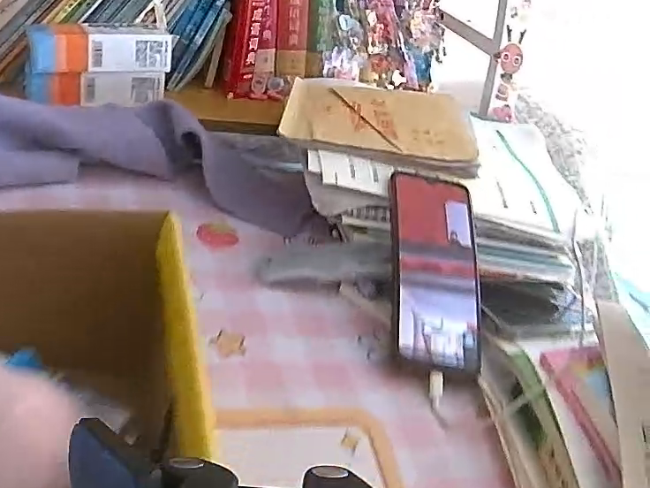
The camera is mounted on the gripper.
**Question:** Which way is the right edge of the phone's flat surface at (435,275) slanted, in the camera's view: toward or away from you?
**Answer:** Away

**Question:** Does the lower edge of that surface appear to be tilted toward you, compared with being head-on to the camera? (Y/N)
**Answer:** Y

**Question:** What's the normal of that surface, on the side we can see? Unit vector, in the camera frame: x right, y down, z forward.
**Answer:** x=0.21, y=-0.51, z=-0.83

